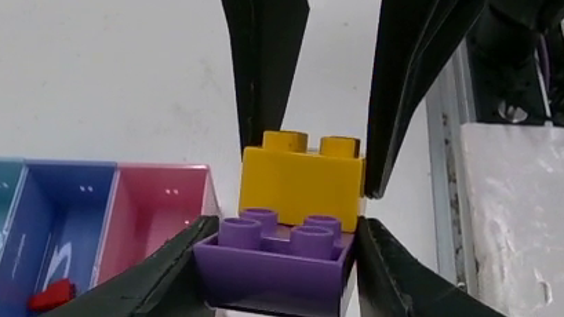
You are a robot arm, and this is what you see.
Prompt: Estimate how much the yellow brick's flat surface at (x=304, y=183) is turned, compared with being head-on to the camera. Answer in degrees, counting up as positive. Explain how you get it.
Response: Normal (right, down, forward): (-0.21, 0.02, -0.98)
Result: -4

